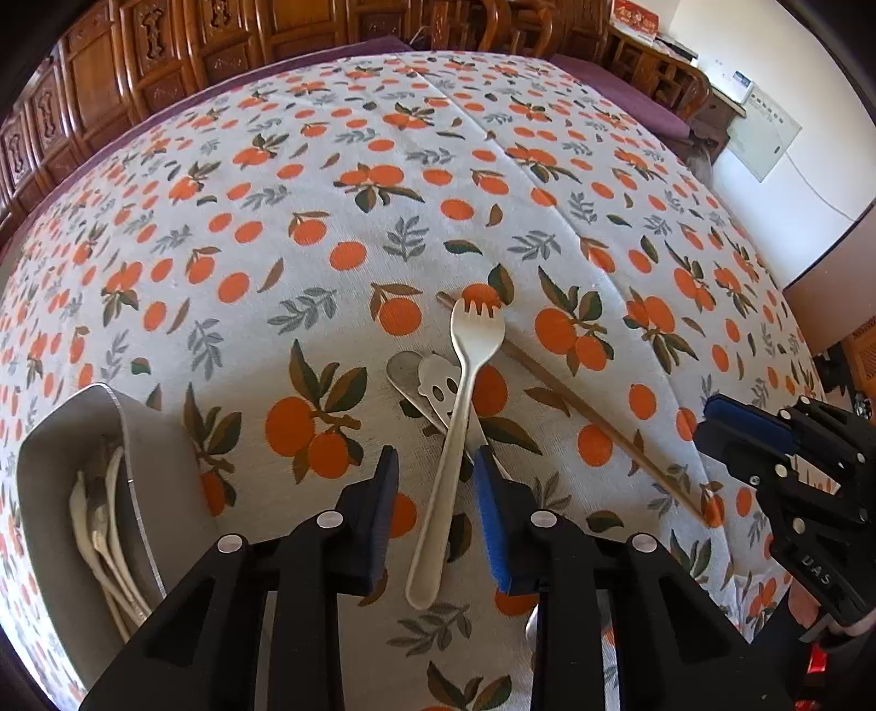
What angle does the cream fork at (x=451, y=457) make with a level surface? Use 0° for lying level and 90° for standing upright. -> 8 degrees
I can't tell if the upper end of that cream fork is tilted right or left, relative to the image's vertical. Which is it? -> right
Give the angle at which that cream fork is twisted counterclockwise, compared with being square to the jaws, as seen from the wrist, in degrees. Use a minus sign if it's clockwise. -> -14
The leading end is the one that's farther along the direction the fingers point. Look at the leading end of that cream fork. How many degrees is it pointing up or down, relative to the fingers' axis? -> 61 degrees up
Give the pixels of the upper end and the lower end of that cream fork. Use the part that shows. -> (x=482, y=303) and (x=415, y=609)
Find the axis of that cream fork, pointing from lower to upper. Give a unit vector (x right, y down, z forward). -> x=0.21, y=-0.93, z=0.28
